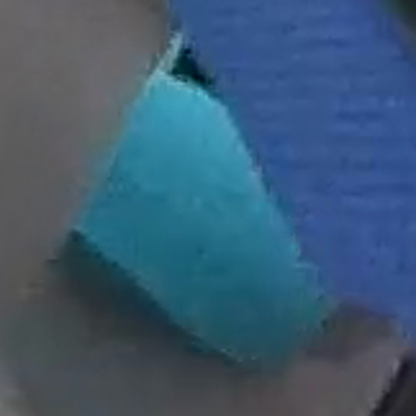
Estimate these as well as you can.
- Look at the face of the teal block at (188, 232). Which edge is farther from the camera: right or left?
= The left edge
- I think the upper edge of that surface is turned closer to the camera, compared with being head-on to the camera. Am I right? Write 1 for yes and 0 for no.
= 1
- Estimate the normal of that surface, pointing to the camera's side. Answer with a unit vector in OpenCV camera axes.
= [-0.46, 0.67, -0.58]
